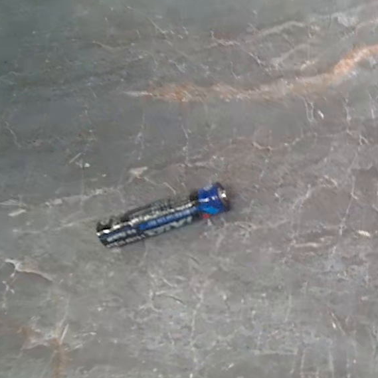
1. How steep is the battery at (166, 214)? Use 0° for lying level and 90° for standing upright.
1°
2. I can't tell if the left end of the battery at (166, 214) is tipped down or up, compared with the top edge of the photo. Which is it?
Down
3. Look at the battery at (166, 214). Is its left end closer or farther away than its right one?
Farther away
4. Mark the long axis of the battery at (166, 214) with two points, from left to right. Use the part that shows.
(98, 238) and (227, 194)
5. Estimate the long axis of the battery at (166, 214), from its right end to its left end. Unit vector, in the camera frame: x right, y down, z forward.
x=-0.87, y=0.32, z=0.37
